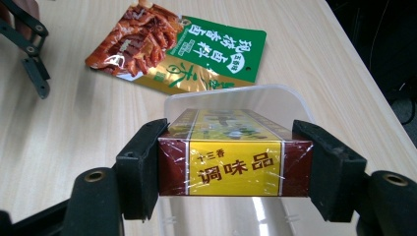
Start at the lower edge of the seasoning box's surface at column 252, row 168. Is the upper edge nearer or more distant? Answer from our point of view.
Nearer
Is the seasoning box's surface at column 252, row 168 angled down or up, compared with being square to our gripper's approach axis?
Up
